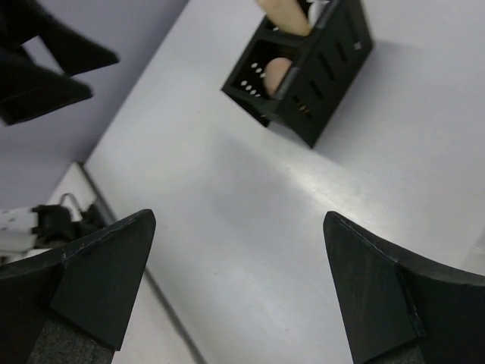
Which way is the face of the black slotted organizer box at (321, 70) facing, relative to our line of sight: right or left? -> right
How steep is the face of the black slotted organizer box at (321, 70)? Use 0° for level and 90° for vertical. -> 90 deg
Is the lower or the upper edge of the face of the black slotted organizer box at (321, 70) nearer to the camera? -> upper
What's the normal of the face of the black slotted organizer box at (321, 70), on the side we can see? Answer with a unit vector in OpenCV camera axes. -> (0.66, 0.45, -0.60)
